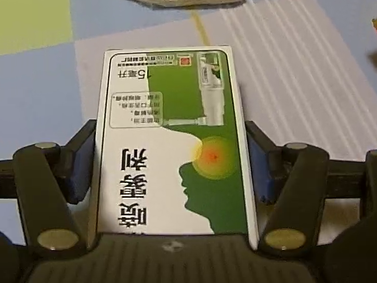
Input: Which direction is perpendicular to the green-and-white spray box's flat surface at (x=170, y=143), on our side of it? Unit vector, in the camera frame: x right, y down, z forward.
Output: (0.00, -0.45, -0.89)
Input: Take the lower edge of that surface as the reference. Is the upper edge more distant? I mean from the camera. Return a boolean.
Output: True
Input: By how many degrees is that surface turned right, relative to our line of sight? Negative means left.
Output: -3
